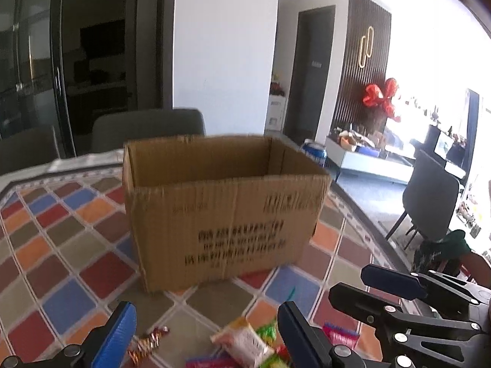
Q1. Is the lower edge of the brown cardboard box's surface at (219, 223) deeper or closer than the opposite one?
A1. deeper

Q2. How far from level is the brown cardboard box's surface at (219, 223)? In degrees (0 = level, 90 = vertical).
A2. 90°

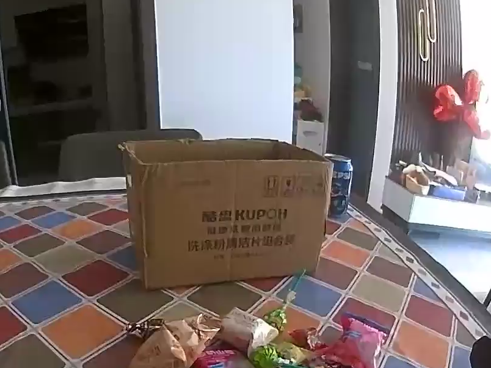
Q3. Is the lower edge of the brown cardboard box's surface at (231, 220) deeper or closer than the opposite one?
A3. deeper

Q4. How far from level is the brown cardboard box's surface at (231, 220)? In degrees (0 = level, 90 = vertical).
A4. 89°

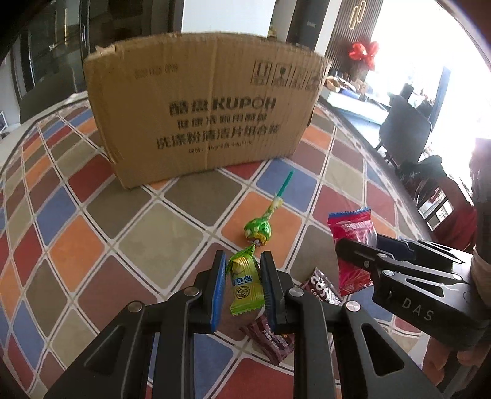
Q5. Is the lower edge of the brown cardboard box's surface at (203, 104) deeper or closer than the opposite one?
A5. deeper

